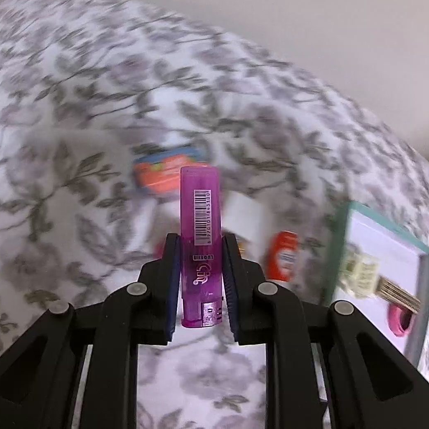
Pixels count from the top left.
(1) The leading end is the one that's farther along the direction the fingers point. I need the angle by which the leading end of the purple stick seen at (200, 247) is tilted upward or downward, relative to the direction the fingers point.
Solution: Up by 63°.
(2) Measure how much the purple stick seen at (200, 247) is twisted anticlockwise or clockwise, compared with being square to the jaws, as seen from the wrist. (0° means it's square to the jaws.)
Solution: Anticlockwise by 2°.
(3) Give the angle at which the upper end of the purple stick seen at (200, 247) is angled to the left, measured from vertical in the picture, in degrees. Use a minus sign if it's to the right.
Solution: 2
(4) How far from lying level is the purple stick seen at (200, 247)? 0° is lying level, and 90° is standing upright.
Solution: 14°.
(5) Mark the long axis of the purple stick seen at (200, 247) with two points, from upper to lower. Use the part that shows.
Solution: (197, 166) and (202, 327)
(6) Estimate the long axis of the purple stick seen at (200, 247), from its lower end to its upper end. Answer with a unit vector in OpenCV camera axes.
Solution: [-0.04, -1.00, 0.04]
